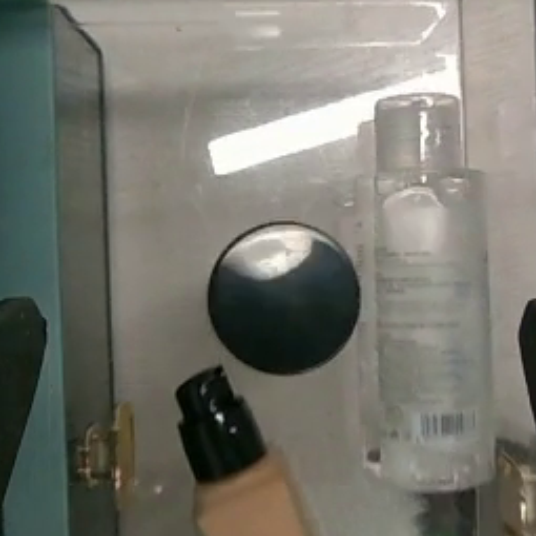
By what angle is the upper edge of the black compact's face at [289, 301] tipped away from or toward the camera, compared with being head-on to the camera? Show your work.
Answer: Normal (right, down, forward): (-0.01, 0.03, -1.00)
Result: 4 degrees toward the camera
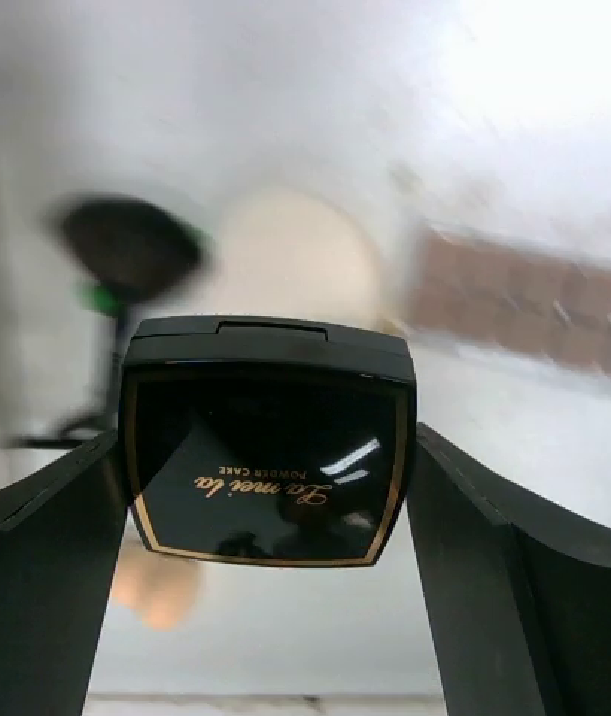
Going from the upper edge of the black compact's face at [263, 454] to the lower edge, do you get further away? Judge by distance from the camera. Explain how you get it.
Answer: Normal (right, down, forward): (-0.04, 0.39, -0.92)
Result: yes
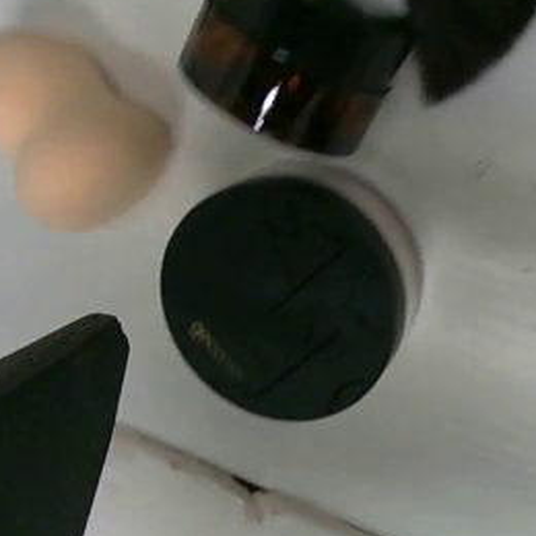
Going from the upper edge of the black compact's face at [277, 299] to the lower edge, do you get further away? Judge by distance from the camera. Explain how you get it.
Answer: Normal (right, down, forward): (-0.40, 0.30, -0.87)
Result: yes
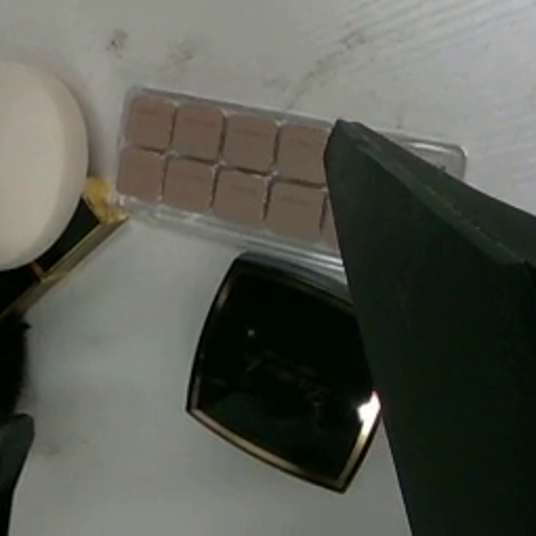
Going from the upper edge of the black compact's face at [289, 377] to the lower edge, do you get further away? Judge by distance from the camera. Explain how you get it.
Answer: Normal (right, down, forward): (-0.28, 0.14, -0.95)
Result: yes
